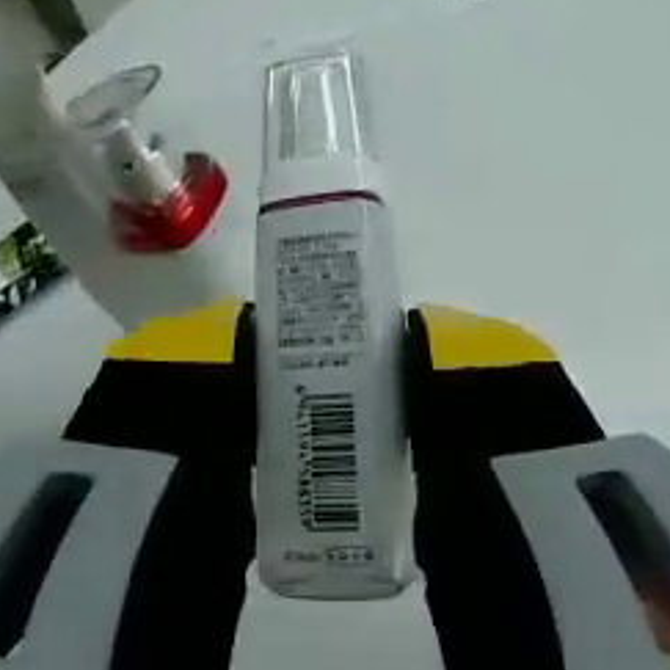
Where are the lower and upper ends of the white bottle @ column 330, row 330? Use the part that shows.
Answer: column 345, row 601 and column 317, row 51
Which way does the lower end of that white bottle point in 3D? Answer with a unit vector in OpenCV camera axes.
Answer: [0.05, 0.97, -0.23]
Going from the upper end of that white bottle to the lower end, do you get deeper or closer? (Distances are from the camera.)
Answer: Closer.
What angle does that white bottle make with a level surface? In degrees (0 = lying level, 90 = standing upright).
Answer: 22°.
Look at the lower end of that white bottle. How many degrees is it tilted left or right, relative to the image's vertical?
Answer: Right by 3°.
